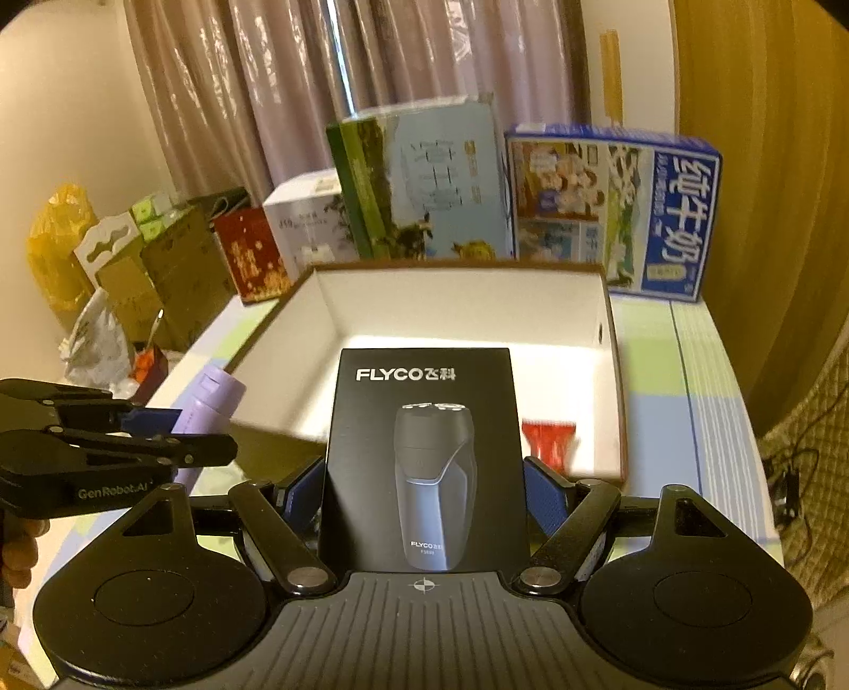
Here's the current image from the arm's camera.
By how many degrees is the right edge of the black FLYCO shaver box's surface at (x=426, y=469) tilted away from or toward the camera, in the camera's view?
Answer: 1 degree toward
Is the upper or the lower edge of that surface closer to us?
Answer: Lower
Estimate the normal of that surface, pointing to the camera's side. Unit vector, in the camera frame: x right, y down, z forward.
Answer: (-0.03, -0.59, -0.80)
